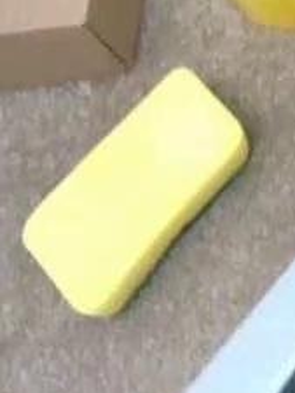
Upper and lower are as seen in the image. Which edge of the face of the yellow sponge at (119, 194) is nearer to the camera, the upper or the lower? the lower edge
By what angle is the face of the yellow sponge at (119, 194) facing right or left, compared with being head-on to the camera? 16 degrees left
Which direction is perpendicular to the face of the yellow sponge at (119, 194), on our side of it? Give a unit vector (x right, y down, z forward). [-0.23, -0.35, -0.91]
